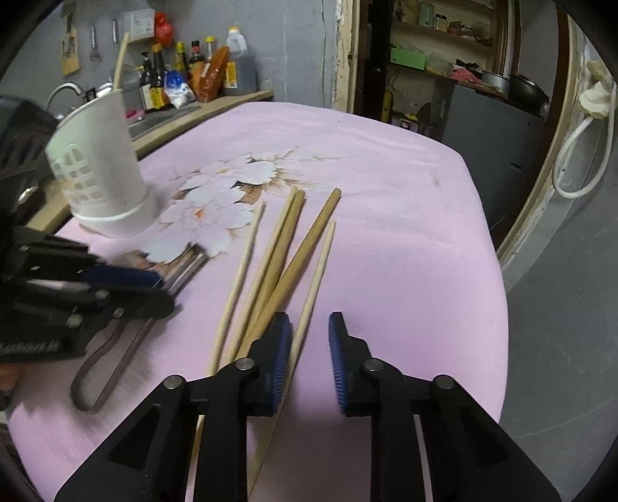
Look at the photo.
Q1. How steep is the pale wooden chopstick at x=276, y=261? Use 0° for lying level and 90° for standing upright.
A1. 0°

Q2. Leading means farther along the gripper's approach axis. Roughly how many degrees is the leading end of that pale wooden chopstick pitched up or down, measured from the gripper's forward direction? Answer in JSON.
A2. {"direction": "up", "degrees": 35}

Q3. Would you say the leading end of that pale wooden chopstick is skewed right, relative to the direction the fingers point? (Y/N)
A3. Y

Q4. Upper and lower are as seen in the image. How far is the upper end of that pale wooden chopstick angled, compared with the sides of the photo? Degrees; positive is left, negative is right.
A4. -20

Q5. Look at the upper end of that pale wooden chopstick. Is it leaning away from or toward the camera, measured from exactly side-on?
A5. Away

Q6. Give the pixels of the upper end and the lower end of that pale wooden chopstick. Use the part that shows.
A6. x=303, y=191 and x=251, y=332

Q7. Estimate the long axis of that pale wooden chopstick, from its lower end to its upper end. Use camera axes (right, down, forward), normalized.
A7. x=0.20, y=-0.73, z=0.65

